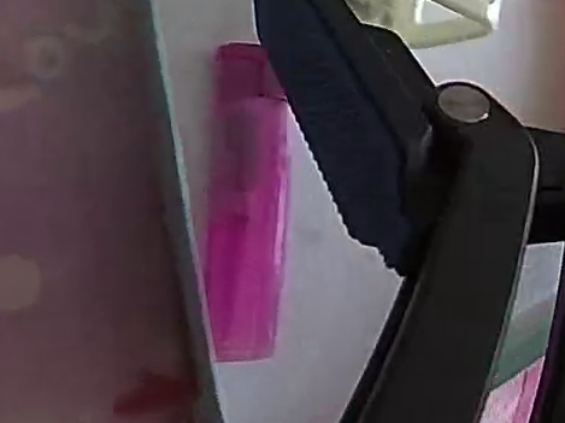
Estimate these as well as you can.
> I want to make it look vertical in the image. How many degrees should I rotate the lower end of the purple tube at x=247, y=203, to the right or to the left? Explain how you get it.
Ends: lower x=237, y=361; upper x=249, y=42
Result: turn it 2 degrees right
